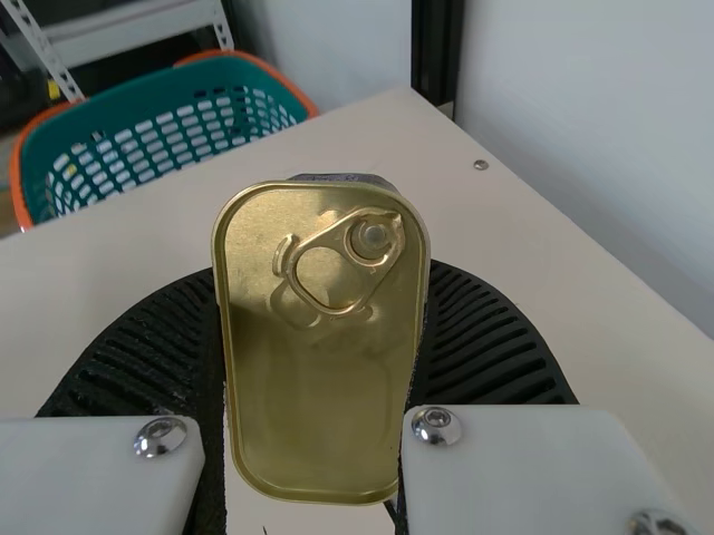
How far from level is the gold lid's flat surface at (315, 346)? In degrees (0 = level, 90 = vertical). 51°
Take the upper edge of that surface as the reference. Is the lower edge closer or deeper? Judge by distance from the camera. Deeper
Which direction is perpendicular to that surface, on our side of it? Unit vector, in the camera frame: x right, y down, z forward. [-0.05, 0.23, -0.97]
